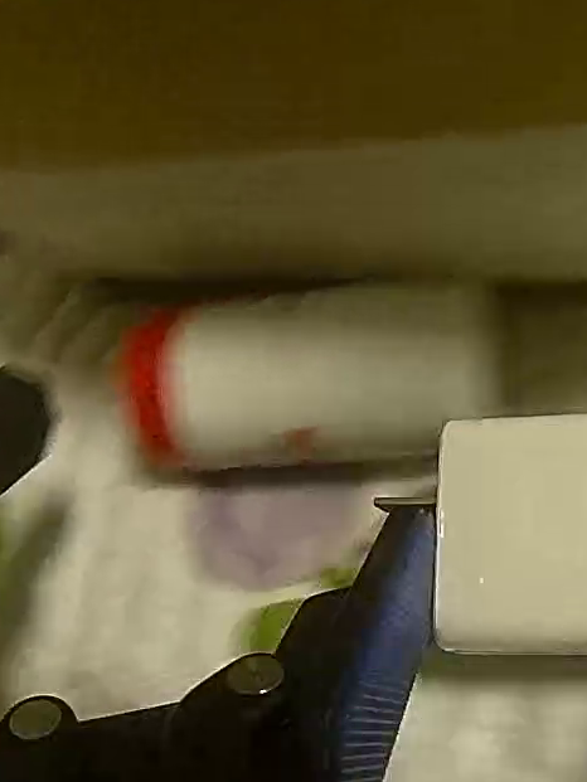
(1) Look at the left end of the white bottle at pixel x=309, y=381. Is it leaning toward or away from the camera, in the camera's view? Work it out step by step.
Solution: Ends: left x=123, y=404; right x=497, y=357
Axis, right to left (right, down, forward): (-0.93, 0.12, 0.34)
Result: away
